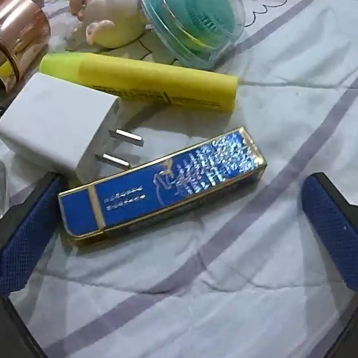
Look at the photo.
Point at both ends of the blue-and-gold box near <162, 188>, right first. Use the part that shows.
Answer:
<258, 146> and <63, 223>
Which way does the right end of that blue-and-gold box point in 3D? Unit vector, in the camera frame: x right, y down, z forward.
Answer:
[0.92, -0.38, 0.11]
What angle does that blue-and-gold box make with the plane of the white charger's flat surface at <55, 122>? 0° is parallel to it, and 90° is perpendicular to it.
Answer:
1 degree
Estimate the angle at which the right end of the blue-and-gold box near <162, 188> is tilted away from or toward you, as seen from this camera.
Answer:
3 degrees away
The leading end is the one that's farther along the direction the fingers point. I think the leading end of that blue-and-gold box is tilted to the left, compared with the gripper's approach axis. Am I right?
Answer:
no
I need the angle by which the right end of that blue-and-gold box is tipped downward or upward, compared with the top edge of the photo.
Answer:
21 degrees up
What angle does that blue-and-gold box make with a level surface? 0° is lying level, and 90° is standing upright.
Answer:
0 degrees
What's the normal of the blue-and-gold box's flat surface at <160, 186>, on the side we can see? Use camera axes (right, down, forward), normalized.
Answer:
[-0.01, -0.31, -0.95]
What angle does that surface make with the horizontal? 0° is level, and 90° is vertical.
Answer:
6 degrees
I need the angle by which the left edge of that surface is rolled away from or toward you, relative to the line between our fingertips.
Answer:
0 degrees
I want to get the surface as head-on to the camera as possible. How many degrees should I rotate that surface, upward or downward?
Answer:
turn it 17 degrees down
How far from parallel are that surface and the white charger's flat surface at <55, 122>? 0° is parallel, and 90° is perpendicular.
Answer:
4 degrees
